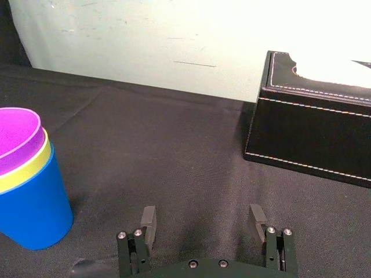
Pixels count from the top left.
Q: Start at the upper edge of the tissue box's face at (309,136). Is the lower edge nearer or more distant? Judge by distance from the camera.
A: more distant
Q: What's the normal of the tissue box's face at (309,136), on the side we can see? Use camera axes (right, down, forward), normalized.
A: (-0.32, 0.60, -0.74)
